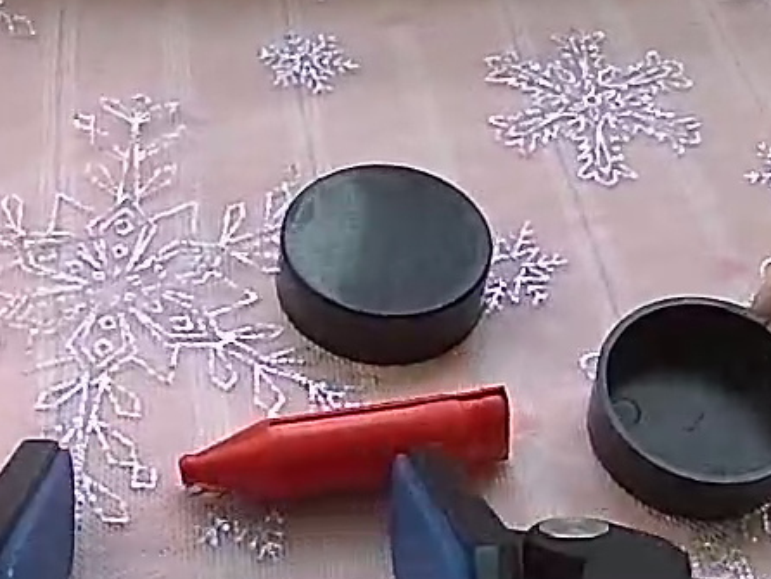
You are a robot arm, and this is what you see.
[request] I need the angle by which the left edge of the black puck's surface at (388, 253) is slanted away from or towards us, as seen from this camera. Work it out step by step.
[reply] Normal (right, down, forward): x=0.08, y=-0.66, z=-0.75
Result: 6 degrees towards us
